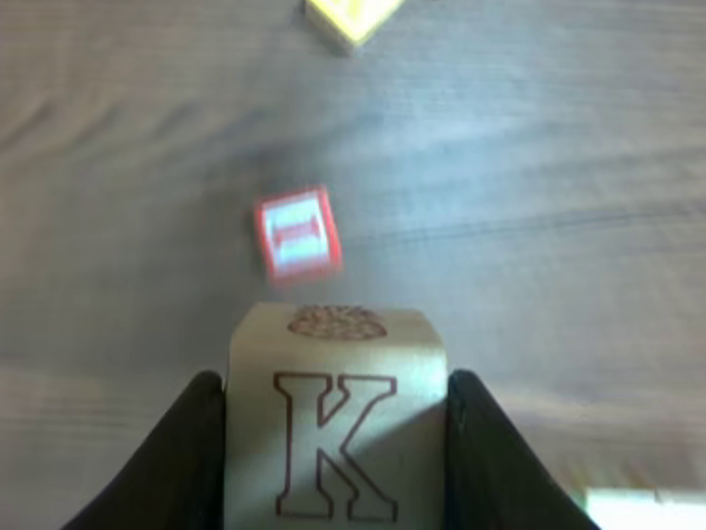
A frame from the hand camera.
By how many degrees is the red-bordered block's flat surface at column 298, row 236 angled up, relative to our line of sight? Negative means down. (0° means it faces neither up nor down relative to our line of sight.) -7
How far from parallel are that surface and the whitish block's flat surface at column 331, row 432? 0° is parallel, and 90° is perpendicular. 5 degrees
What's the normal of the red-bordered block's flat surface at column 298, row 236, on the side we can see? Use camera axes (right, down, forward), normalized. (0.05, 0.17, -0.98)
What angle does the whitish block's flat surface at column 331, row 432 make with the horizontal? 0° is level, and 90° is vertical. 3 degrees
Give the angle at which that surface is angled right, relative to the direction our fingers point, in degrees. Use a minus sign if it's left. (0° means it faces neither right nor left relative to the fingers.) 1
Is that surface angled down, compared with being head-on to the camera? Yep
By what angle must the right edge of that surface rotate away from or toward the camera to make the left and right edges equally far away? Turn it toward the camera by 2 degrees
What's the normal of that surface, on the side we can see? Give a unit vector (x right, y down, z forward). (0.06, 0.09, -0.99)
